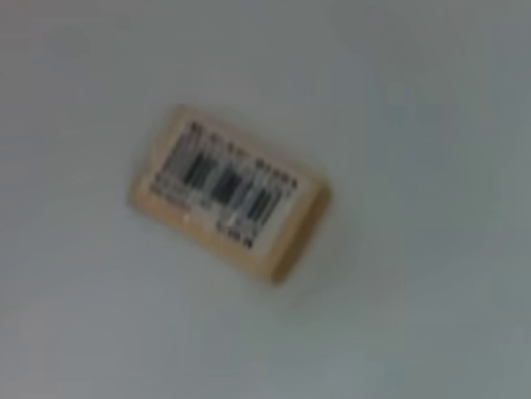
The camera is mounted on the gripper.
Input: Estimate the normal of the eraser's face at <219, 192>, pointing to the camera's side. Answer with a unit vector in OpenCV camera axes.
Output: [-0.22, -0.17, -0.96]
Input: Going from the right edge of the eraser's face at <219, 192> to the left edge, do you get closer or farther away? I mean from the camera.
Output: Farther away.
